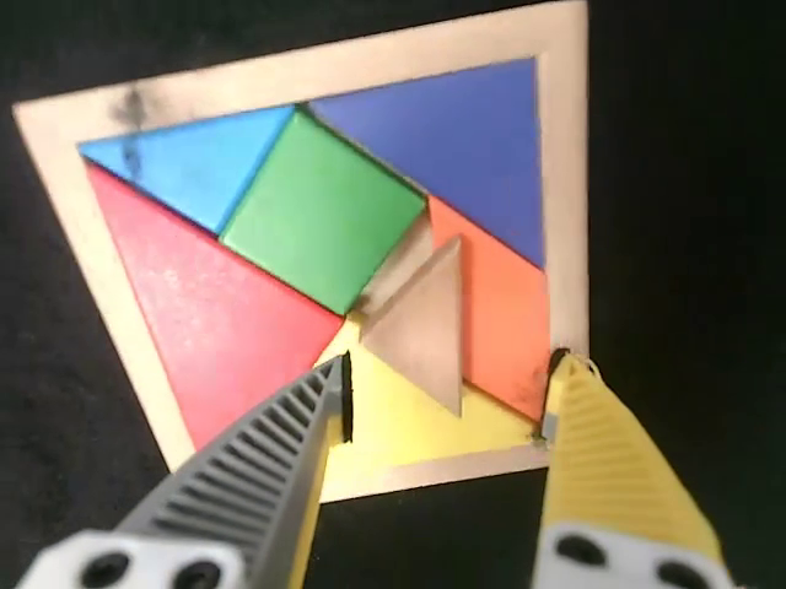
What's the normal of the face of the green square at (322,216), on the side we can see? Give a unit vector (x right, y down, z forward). [0.01, 0.44, -0.90]
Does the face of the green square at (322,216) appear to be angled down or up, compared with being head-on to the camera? down
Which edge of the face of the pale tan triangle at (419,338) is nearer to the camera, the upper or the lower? the upper edge
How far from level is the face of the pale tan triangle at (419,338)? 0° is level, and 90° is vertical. 10°
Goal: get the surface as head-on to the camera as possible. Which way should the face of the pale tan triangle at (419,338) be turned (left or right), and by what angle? turn it 5° right
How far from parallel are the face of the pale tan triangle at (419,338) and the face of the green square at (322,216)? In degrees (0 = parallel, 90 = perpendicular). 9°
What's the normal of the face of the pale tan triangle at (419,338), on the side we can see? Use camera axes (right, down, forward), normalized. [-0.12, 0.37, -0.92]
